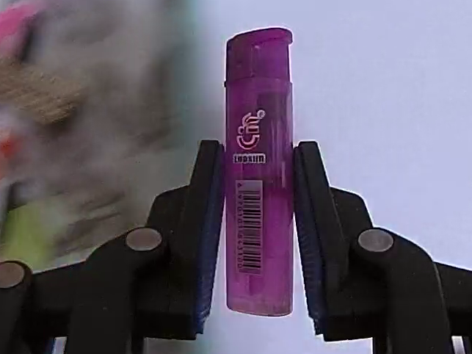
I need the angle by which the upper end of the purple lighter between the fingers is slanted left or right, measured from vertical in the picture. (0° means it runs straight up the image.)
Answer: 2° left
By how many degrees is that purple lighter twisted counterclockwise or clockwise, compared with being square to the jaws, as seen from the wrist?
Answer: 3° counterclockwise
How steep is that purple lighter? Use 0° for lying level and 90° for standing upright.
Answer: 10°
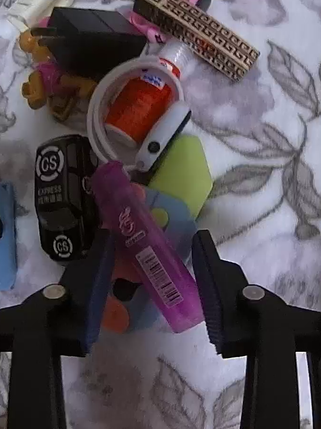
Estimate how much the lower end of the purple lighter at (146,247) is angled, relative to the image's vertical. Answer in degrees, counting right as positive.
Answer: 32
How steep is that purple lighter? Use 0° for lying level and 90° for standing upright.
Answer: 3°
